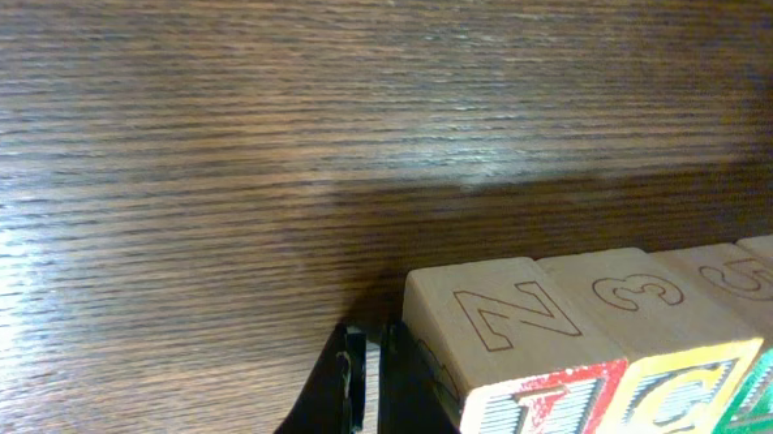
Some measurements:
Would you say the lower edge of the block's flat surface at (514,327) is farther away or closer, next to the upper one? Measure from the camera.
Closer
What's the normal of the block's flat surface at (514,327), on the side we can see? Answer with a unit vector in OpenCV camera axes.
x=0.06, y=-0.84, z=-0.54
